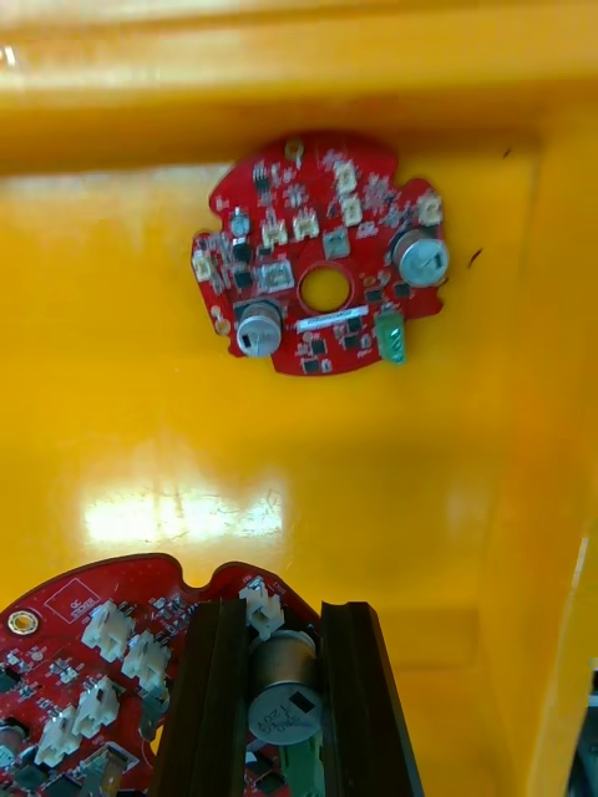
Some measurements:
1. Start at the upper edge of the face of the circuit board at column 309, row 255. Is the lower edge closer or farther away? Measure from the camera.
farther away
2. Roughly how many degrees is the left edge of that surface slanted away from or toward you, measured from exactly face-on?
toward by 3 degrees
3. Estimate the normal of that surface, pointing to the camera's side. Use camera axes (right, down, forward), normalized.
x=0.03, y=0.54, z=-0.84
